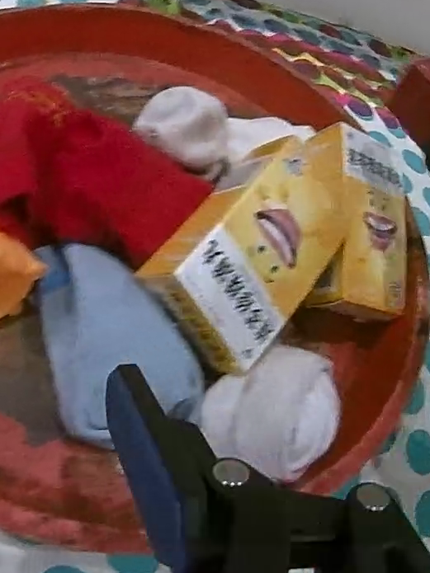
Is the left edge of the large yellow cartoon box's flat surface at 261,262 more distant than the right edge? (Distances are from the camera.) no
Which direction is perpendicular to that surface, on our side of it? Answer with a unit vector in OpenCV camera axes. x=0.57, y=-0.06, z=-0.82
